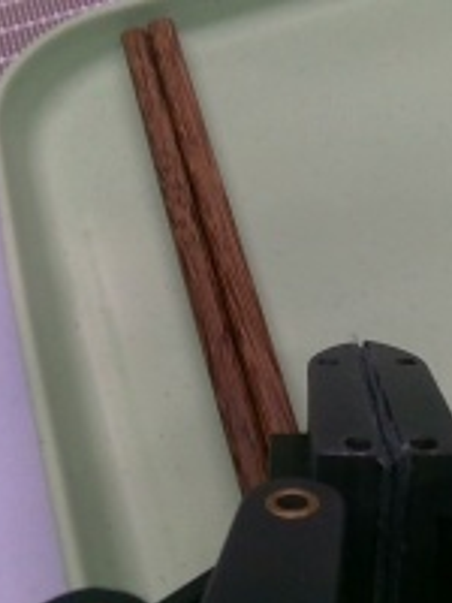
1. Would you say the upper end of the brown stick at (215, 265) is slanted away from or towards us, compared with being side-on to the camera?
away from us
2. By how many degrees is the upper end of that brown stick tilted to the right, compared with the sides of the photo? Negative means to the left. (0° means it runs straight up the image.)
-16
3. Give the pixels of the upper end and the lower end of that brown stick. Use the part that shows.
(146, 24) and (277, 480)
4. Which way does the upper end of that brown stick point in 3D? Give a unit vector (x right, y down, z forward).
(-0.23, -0.81, 0.54)
